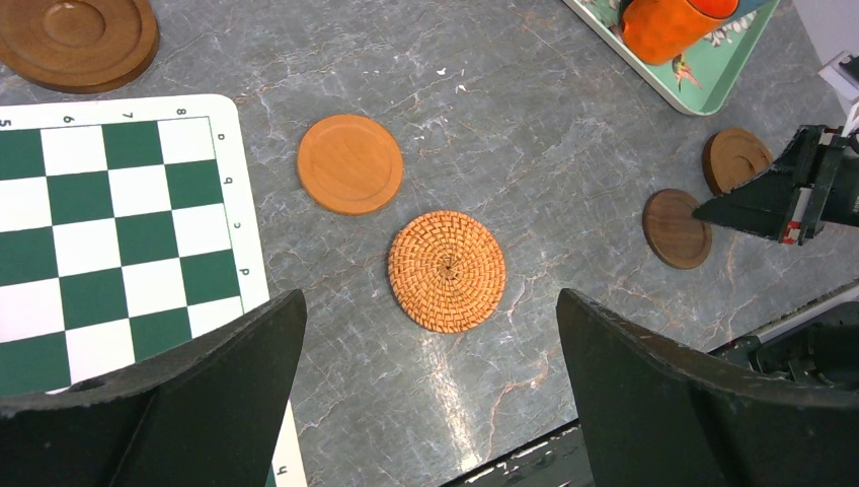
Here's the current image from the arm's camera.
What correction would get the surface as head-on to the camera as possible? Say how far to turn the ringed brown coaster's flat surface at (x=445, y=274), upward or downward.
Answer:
Turn it 9° down.
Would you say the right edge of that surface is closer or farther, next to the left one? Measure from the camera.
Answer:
Farther.
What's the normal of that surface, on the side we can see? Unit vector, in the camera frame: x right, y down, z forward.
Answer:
(0.28, -0.22, -0.94)
